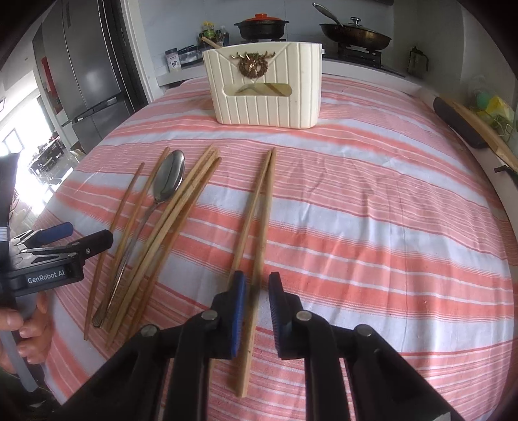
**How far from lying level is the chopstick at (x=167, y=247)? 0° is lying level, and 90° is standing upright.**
0°

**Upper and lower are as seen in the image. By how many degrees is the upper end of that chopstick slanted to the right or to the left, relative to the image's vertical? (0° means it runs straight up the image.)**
26° right

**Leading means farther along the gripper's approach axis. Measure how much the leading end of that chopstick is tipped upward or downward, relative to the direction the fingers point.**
41° up

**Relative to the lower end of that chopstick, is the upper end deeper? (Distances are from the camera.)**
Yes

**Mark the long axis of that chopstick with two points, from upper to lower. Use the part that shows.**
(x=219, y=157) and (x=128, y=342)

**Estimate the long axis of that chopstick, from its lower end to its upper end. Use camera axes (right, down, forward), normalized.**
x=0.25, y=-0.76, z=0.60

